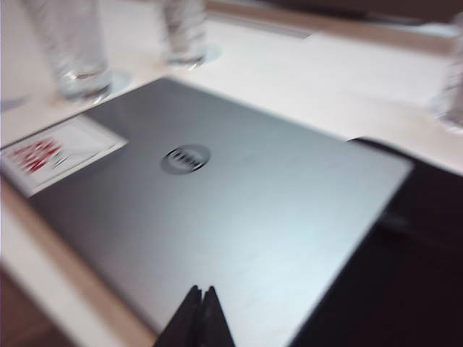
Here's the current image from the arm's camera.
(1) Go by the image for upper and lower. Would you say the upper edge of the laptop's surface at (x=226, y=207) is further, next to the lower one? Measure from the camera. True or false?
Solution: True
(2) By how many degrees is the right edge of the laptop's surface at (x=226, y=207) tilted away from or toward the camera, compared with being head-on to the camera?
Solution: Toward by 4 degrees
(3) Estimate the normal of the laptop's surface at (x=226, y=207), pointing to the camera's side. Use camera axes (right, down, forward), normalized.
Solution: (-0.04, -0.75, -0.66)
